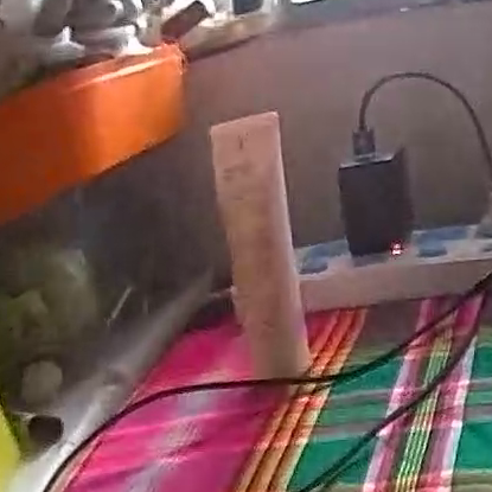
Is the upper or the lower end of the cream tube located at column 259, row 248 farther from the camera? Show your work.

Ends: lower column 288, row 377; upper column 238, row 118
Axis, upper to lower (right, down, forward): x=0.25, y=0.96, z=0.14
Result: lower

